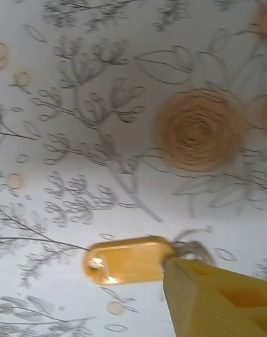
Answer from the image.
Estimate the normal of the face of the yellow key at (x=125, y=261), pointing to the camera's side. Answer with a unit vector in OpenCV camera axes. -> [-0.04, 0.14, -0.99]
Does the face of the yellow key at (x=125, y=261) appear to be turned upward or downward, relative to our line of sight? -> Down
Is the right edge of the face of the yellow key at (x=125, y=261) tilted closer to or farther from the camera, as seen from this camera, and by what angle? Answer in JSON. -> {"direction": "closer", "degrees": 5}
